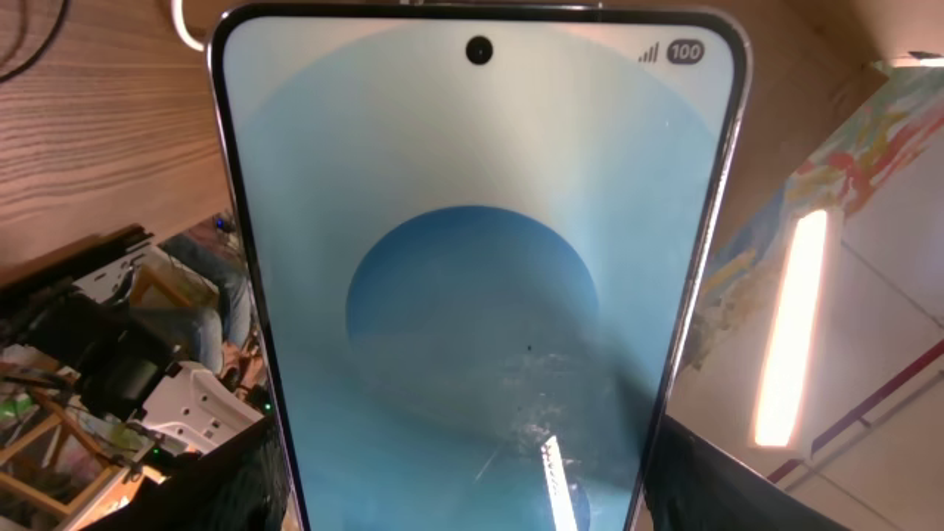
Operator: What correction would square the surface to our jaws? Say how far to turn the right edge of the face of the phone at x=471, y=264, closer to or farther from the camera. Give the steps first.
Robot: Normal (right, down, forward): x=-0.01, y=0.41, z=-0.91
Line between the fingertips: x=1.00, y=0.01, z=0.00
Result: 0°
